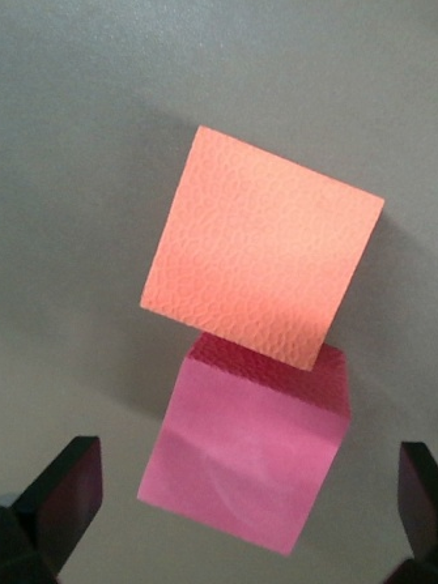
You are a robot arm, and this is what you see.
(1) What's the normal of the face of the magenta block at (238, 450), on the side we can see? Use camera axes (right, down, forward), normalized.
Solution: x=-0.18, y=0.25, z=-0.95
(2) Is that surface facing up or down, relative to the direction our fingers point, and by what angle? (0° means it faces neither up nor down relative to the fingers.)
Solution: 7 deg down
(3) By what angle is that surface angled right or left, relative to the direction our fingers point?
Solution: 4 deg left
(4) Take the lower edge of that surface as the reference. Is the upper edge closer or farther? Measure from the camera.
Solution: closer
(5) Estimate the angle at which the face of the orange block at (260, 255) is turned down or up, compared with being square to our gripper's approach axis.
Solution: 7 deg down
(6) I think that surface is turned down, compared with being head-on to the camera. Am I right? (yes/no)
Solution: yes
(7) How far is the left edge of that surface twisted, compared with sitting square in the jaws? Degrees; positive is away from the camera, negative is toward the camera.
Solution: 4
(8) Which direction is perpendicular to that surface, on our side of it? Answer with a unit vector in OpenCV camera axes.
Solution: x=-0.20, y=0.24, z=-0.95
